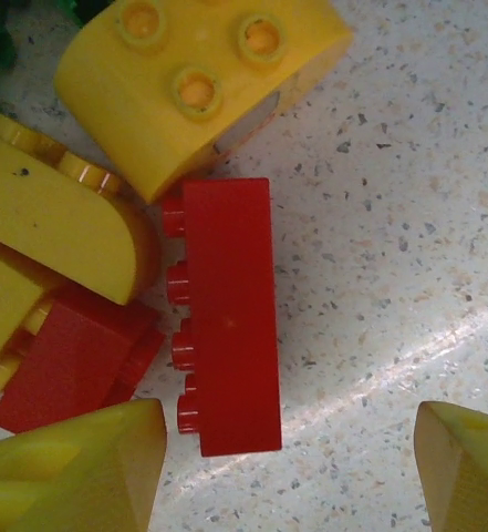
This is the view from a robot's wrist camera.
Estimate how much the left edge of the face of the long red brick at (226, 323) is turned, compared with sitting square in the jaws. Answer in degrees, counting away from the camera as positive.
-5
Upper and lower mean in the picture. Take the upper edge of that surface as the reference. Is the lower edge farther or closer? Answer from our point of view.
Farther
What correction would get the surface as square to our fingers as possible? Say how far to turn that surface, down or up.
Turn it down by 22 deg
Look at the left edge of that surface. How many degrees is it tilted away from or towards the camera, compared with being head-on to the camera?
Away from the camera by 4 deg
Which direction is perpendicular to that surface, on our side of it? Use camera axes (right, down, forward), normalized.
[-0.02, 0.09, -1.00]
